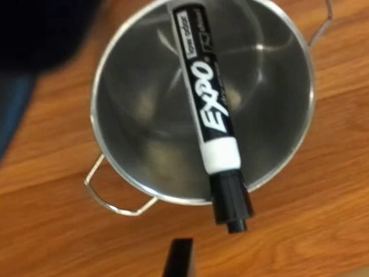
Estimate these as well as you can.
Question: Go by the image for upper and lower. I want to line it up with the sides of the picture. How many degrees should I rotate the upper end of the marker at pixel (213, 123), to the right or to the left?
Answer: Turn it 13 deg right

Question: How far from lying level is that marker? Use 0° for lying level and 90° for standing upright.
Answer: 41 deg

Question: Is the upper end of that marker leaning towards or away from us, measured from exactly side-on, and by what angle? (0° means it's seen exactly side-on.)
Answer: 16 deg away

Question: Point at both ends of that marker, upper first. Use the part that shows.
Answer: (184, 4) and (239, 232)

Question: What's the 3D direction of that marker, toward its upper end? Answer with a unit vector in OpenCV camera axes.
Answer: [-0.21, -0.95, 0.24]

